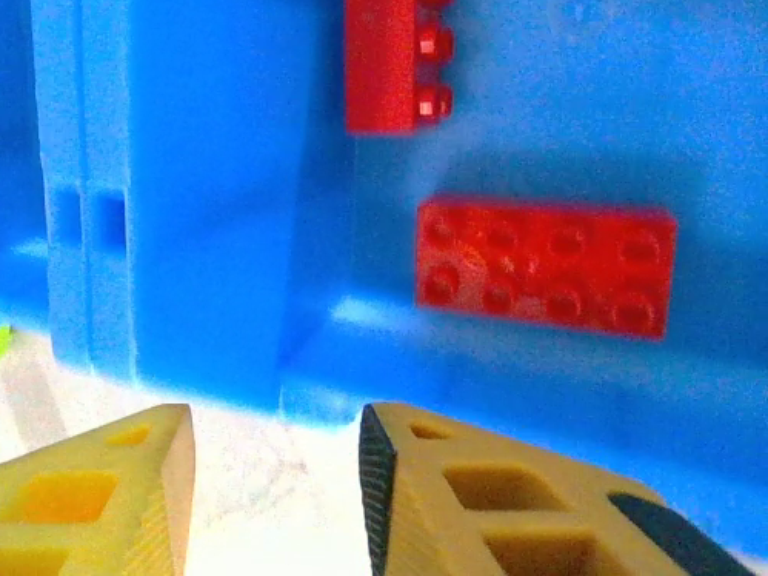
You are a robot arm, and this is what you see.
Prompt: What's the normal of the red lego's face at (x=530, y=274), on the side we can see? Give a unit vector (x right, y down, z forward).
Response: [-0.30, 0.20, -0.94]

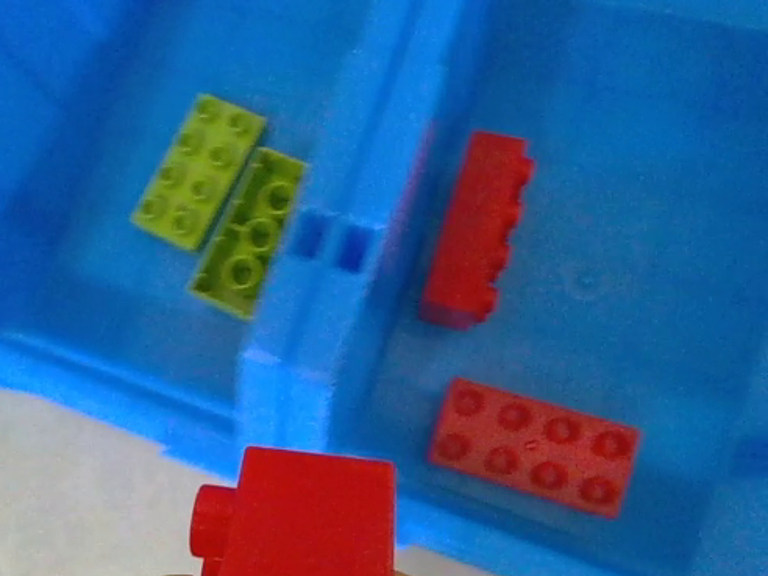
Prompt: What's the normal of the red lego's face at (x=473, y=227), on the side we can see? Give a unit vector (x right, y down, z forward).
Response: [0.02, -0.26, -0.96]

